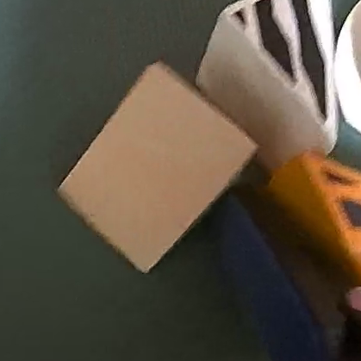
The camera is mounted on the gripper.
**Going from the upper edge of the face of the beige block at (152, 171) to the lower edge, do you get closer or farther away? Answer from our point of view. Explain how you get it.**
Normal (right, down, forward): x=-0.35, y=0.19, z=-0.92
Result: Farther away

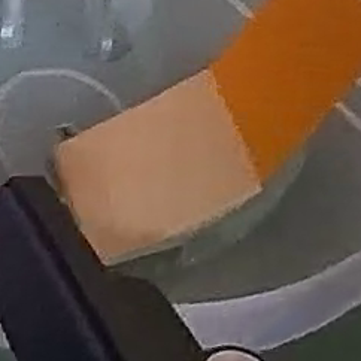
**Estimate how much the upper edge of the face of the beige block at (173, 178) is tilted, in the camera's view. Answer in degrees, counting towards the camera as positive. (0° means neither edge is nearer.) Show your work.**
Normal (right, down, forward): x=-0.08, y=-0.18, z=-0.98
Result: -10

